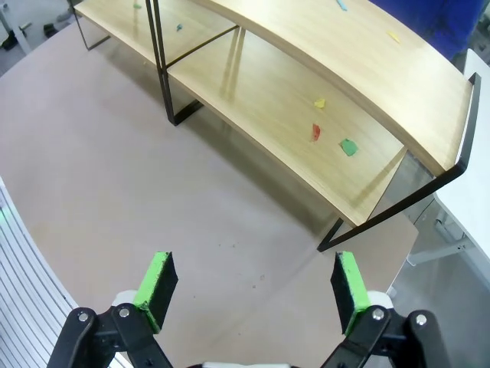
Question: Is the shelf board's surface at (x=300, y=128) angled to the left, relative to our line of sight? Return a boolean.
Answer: false

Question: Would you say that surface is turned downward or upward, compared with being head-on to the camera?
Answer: up

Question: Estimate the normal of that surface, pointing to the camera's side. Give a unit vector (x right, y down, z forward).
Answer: (0.09, -0.39, -0.92)

